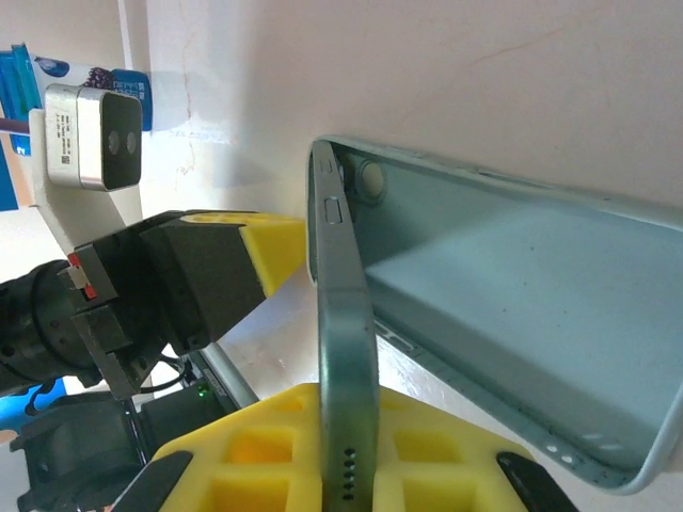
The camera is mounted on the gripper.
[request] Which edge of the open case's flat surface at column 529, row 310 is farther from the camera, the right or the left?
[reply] Left.
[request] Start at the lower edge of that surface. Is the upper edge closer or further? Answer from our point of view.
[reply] Closer.
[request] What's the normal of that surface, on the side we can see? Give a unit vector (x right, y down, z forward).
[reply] (-0.79, 0.19, -0.58)
